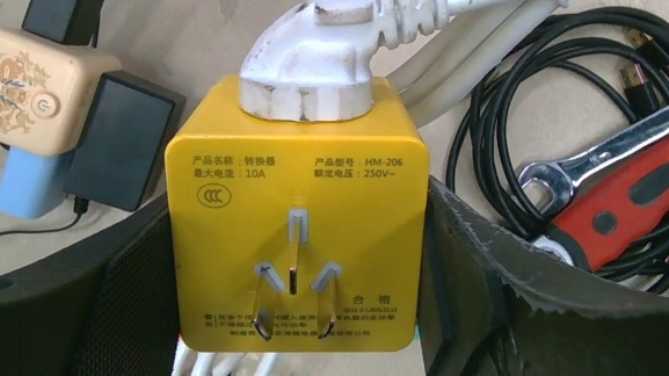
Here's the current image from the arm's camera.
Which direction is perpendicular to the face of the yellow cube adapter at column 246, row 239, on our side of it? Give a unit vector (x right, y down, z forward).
x=0.04, y=0.45, z=-0.89

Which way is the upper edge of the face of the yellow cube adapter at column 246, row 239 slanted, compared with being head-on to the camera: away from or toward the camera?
Toward

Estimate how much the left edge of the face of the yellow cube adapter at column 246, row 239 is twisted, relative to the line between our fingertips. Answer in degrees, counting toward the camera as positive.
2

